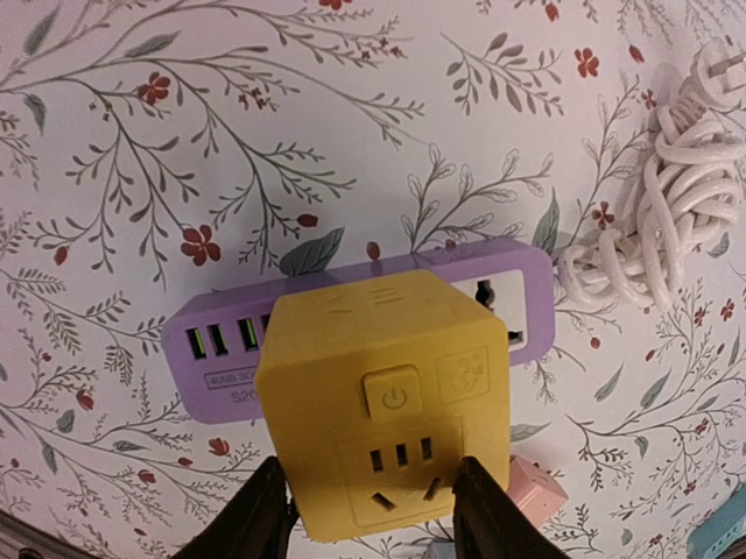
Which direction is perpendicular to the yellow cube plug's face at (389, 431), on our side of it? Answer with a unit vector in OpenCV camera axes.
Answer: [0.14, 0.19, -0.97]
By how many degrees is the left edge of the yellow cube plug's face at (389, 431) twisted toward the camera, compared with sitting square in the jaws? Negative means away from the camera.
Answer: 8
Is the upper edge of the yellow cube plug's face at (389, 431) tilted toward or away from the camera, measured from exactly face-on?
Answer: toward the camera
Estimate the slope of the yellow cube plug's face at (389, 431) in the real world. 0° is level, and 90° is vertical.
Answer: 3°
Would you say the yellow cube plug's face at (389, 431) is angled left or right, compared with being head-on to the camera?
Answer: right
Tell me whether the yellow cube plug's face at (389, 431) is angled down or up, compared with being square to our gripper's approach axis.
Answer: up
